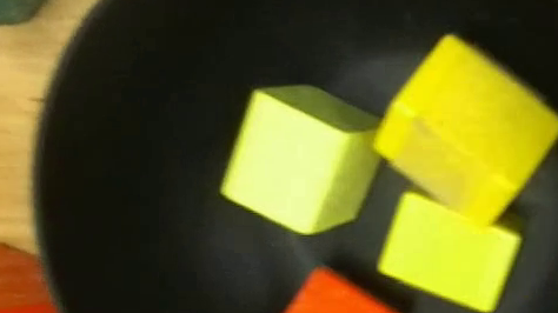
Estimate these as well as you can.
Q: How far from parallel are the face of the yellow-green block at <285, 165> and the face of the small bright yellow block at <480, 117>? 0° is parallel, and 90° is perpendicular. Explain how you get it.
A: Normal (right, down, forward): x=-0.39, y=0.22, z=-0.90
Other normal: x=-0.10, y=-0.16, z=-0.98
Result: 28 deg
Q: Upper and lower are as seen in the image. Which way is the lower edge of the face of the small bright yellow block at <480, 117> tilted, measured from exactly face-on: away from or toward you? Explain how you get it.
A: Normal (right, down, forward): x=-0.10, y=-0.16, z=-0.98
Result: Toward me
